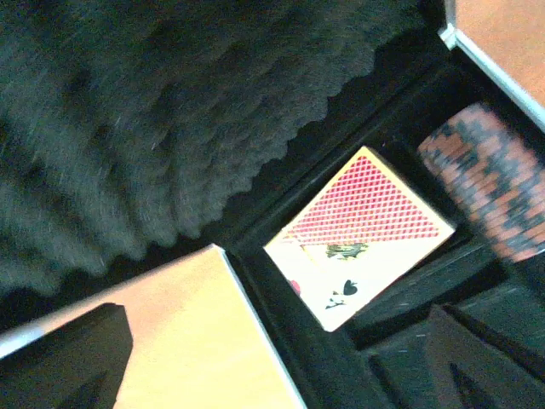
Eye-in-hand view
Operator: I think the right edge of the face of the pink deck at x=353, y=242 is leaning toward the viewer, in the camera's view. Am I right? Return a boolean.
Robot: True
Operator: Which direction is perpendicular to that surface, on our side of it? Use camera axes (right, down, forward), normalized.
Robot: [-0.52, 0.01, -0.85]
